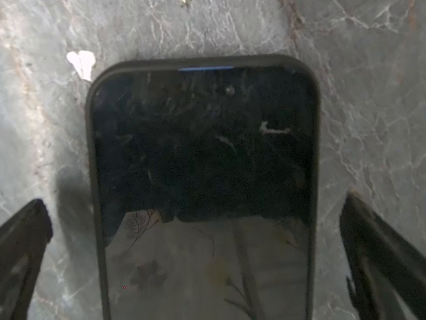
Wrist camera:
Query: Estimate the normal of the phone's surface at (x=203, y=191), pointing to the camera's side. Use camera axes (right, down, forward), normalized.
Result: (0.13, 0.48, -0.87)
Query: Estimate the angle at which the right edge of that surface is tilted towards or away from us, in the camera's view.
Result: Away by 7 degrees.
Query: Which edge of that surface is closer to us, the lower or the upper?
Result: Upper.
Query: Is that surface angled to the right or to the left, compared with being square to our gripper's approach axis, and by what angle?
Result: Right by 3 degrees.
